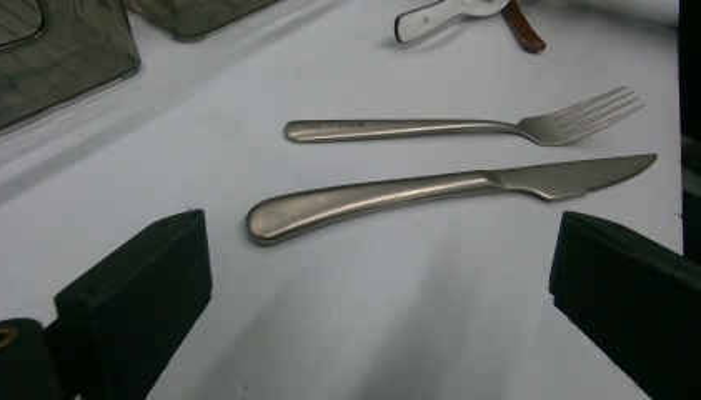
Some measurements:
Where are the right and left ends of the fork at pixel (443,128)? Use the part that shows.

(641,126) and (285,130)

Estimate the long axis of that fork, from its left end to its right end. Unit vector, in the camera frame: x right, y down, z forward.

[0.97, -0.06, 0.25]

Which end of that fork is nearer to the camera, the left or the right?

Left.

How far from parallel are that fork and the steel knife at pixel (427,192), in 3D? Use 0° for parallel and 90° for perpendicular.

4 deg.

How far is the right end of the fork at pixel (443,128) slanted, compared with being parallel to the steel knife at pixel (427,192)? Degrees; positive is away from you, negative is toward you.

-3

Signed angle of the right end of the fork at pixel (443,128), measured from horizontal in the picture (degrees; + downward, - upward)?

-1

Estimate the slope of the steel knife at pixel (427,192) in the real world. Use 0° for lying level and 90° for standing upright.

0 deg.

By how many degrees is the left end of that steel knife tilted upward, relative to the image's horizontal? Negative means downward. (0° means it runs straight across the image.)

-7

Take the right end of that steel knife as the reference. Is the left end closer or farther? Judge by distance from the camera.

Closer.

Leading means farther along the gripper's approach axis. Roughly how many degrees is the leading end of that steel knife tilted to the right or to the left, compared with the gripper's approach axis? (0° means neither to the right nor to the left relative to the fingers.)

Right by 72 deg.

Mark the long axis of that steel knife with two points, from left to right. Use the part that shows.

(245,213) and (656,165)

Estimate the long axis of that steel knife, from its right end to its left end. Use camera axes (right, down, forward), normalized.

[-0.95, 0.11, -0.30]

